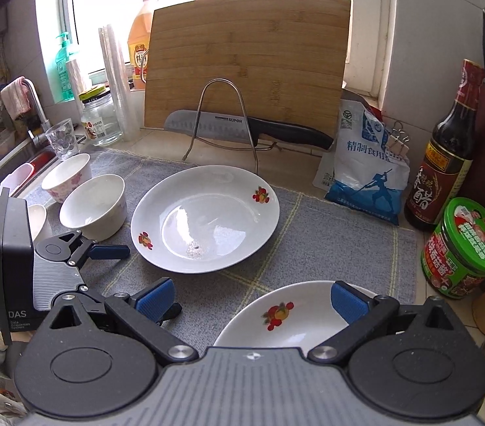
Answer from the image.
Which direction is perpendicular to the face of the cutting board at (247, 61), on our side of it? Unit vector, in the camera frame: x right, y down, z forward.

[-0.38, 0.39, -0.84]

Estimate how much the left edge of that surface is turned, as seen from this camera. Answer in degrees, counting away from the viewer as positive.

22

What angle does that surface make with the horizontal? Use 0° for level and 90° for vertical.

71 degrees

